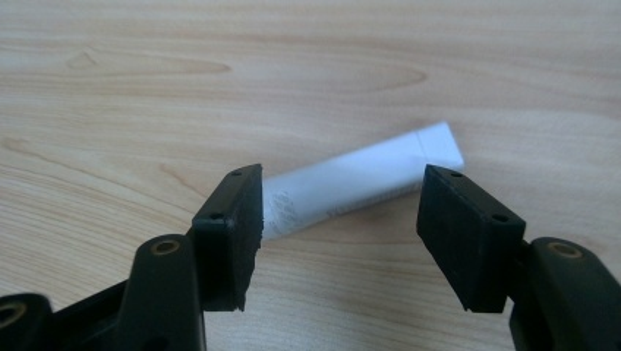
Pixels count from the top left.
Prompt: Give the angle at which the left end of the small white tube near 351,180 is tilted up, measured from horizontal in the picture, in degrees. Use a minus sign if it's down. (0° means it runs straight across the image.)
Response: -22

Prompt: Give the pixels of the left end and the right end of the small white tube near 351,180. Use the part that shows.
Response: 255,218 and 454,139

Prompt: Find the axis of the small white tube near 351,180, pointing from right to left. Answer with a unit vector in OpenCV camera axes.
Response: (-0.92, 0.38, 0.12)

